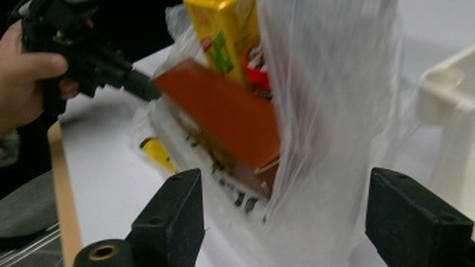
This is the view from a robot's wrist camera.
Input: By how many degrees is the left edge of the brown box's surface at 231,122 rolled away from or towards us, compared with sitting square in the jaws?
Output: away by 16 degrees
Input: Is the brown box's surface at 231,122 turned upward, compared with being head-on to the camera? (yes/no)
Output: yes
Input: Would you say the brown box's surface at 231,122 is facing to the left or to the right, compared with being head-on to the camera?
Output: left
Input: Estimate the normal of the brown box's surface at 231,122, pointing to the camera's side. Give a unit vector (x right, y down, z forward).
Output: [-0.31, -0.73, -0.61]
